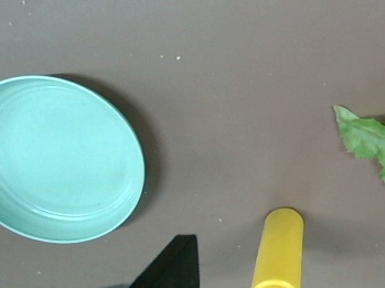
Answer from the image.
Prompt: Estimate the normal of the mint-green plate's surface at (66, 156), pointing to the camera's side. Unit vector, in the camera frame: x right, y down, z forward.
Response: x=-0.30, y=0.38, z=-0.88

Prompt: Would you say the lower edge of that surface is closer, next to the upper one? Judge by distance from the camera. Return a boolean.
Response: false

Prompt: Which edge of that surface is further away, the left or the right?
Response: left

